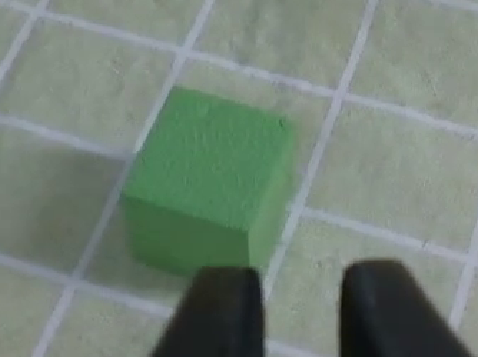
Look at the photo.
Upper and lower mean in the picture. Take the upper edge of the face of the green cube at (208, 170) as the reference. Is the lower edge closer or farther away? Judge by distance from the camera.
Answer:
Closer.
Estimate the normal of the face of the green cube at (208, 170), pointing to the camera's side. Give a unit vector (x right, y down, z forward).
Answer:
[-0.01, -0.52, -0.86]
